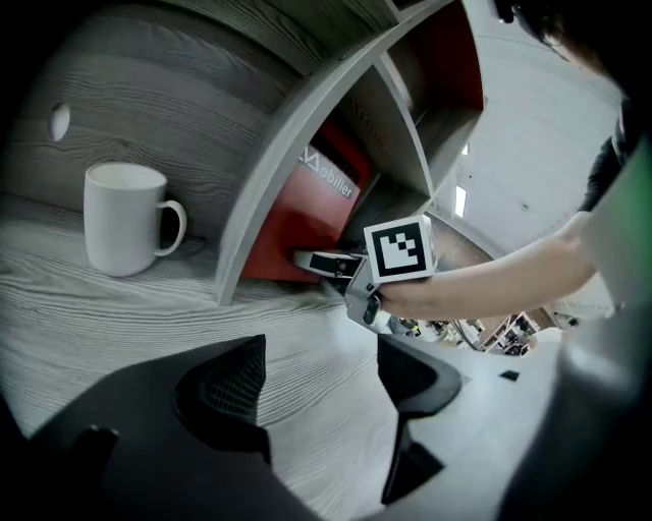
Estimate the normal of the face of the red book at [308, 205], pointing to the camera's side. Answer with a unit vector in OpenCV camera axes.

x=0.60, y=0.42, z=-0.68

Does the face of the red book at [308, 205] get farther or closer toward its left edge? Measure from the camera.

closer

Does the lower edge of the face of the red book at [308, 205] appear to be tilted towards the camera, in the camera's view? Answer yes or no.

no

